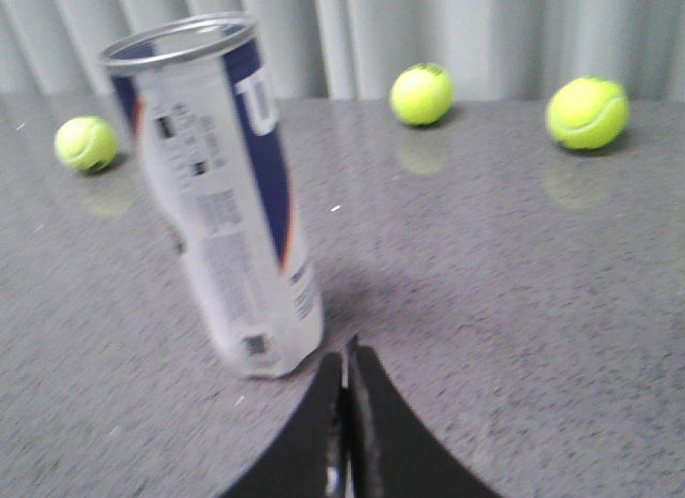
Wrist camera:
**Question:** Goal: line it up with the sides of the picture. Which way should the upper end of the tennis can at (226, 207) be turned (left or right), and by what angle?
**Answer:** Turn it 19 degrees right

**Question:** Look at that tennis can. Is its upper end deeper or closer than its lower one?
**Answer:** Closer

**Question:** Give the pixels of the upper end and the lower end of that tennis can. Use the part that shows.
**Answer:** (162, 24) and (283, 374)

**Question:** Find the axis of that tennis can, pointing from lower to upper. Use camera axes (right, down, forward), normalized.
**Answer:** x=-0.15, y=-0.77, z=-0.62

